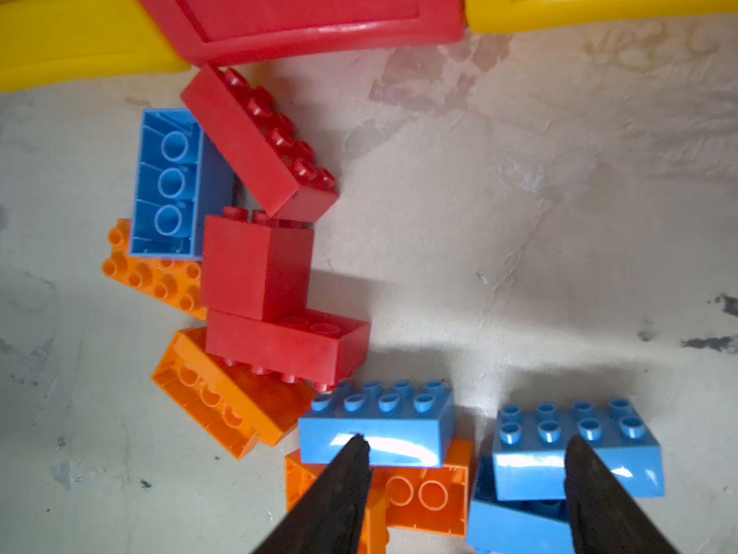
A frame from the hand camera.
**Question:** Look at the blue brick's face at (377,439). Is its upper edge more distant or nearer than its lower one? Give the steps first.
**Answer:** Normal (right, down, forward): (-0.44, 0.07, -0.89)
Result: nearer

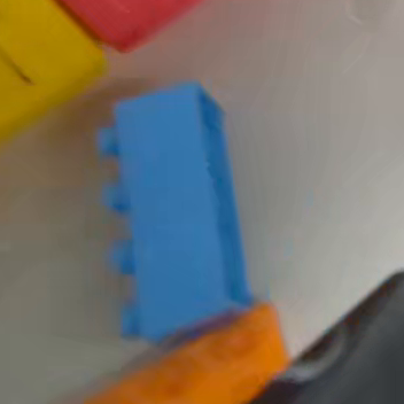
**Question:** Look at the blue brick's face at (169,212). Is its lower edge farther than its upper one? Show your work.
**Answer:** Normal (right, down, forward): (-0.25, -0.17, -0.95)
Result: no

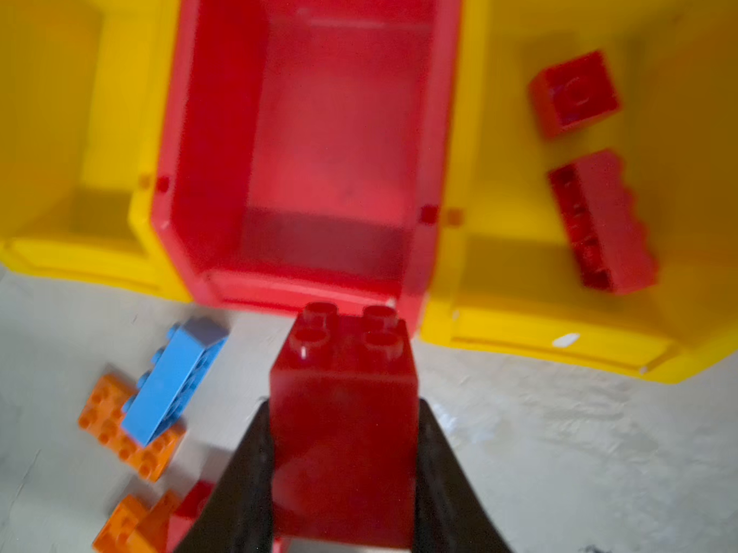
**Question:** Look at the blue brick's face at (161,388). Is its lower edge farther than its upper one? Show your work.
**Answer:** Normal (right, down, forward): (-0.06, 0.09, -0.99)
Result: yes

